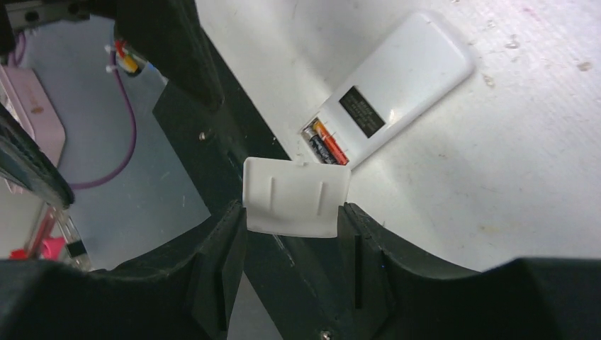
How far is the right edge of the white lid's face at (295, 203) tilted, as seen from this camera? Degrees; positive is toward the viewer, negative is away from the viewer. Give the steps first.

Normal (right, down, forward): x=0.02, y=0.24, z=-0.97
Result: 0

